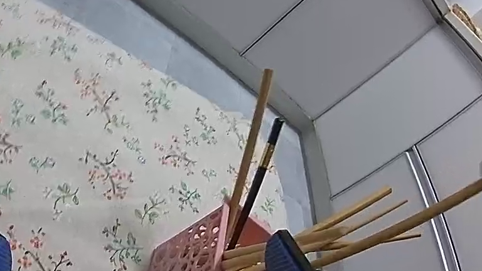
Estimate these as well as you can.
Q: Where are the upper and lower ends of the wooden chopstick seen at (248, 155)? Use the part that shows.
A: (269, 69) and (223, 241)
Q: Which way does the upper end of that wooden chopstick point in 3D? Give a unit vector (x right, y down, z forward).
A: [0.24, -0.96, -0.17]
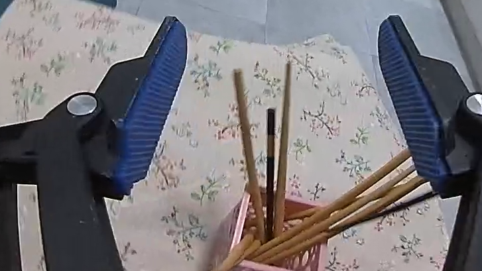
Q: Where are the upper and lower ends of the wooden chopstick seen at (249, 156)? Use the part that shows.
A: (236, 69) and (263, 241)
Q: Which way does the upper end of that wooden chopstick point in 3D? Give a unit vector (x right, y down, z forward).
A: [-0.12, -0.86, -0.50]
